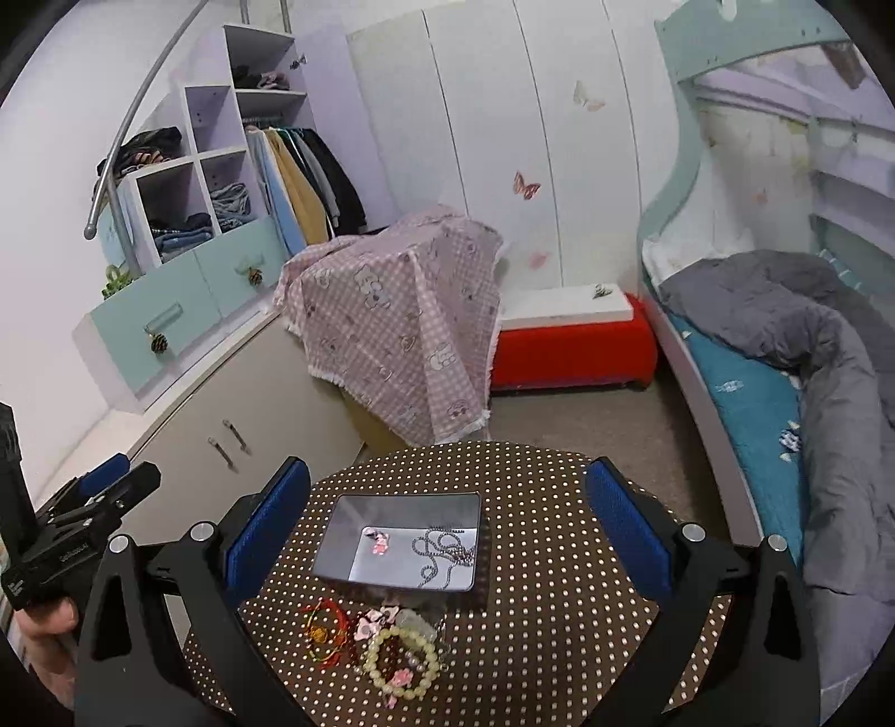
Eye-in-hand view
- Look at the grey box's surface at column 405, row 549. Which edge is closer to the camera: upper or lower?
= Lower.
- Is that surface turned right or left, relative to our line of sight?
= Left.
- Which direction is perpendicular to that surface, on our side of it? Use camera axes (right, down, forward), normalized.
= x=-0.22, y=-0.82, z=-0.52
